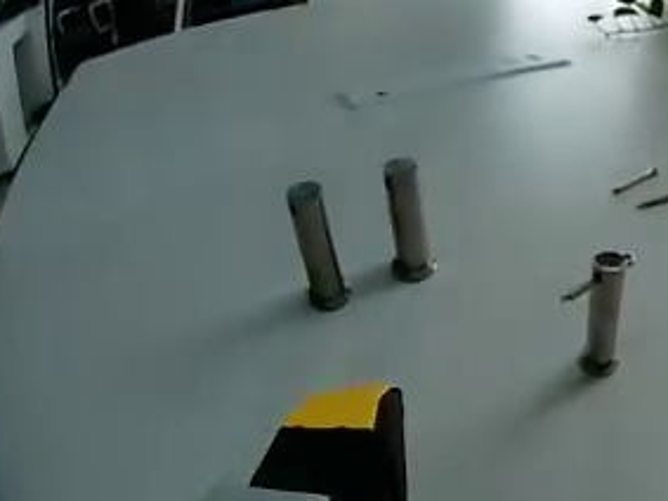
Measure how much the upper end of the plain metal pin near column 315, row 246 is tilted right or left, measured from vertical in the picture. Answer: Left by 15°.
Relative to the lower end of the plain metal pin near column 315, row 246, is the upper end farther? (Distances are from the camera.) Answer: No.
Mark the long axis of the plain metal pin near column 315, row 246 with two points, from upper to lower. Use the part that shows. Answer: column 300, row 183 and column 334, row 309
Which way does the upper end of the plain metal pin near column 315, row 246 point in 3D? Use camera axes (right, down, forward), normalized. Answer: (-0.20, -0.80, -0.57)
